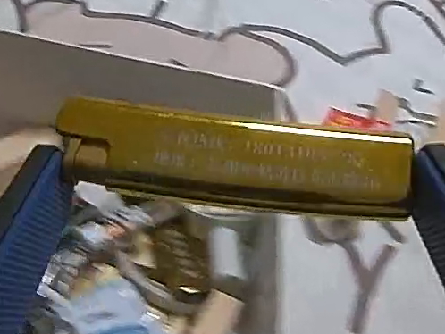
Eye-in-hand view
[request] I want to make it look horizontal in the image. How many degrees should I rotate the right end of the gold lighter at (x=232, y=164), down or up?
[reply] Turn it 8° up.
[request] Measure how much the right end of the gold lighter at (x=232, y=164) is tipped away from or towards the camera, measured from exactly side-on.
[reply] 1° towards.
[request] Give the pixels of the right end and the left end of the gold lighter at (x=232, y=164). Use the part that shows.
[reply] (x=412, y=184) and (x=54, y=132)
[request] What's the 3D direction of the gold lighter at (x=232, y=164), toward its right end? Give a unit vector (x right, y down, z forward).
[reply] x=0.99, y=0.15, z=-0.04
